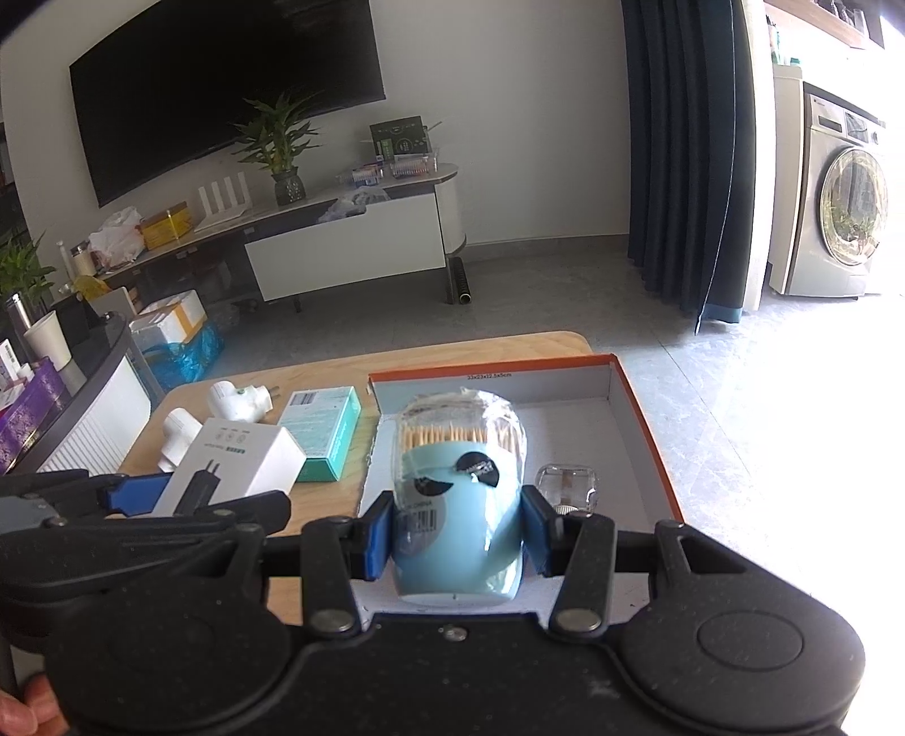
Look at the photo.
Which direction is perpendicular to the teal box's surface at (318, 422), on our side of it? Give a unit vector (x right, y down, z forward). [-0.14, -0.81, -0.57]
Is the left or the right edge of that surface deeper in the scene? the left edge
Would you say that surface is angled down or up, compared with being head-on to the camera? up
